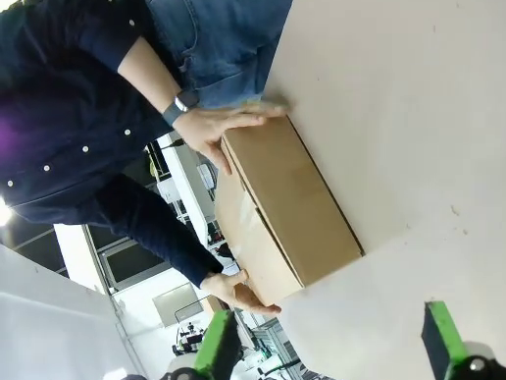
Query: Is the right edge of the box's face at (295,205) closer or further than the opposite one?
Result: Further
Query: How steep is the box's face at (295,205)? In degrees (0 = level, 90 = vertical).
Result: 89 degrees
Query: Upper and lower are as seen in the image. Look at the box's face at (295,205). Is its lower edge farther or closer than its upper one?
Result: Closer
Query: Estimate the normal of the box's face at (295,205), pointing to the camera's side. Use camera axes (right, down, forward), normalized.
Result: [0.17, -0.37, -0.91]
